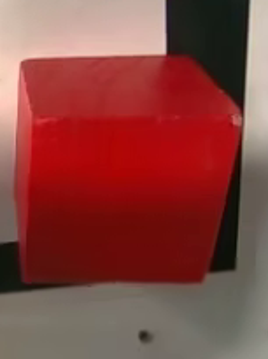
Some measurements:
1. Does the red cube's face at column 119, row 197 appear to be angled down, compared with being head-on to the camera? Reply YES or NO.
YES
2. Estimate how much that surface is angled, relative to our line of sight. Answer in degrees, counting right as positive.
12
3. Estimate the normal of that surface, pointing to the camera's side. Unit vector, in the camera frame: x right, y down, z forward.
x=0.21, y=0.46, z=-0.86
